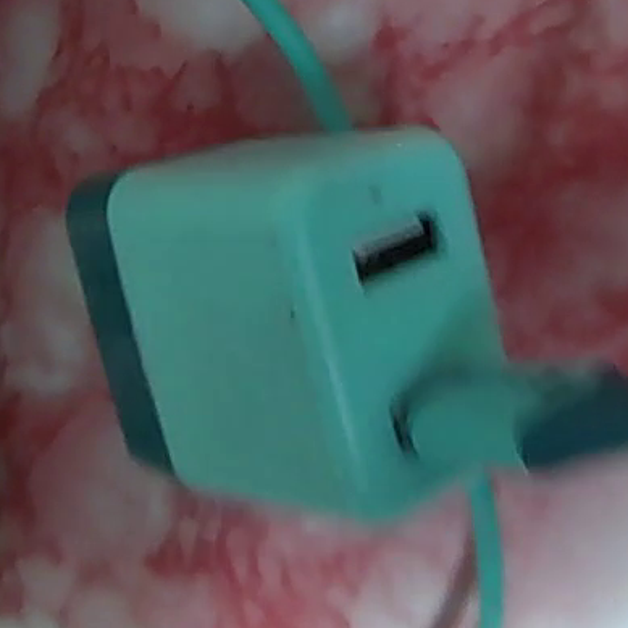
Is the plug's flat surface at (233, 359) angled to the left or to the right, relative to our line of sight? to the left
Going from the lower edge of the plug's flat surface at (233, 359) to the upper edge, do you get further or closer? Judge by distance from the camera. closer
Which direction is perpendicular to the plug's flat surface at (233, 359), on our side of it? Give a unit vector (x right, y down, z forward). x=-0.58, y=0.40, z=-0.71
